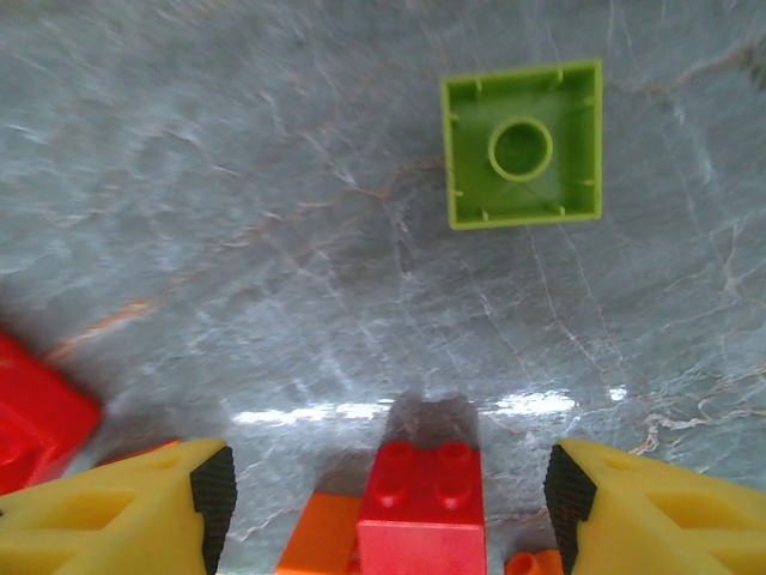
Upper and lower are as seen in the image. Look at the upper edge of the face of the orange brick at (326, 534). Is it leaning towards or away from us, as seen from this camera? away
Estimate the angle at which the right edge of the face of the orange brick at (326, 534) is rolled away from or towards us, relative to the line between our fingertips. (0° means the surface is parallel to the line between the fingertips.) 2° towards
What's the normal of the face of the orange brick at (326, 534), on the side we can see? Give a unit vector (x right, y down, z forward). (-0.04, -0.97, -0.23)
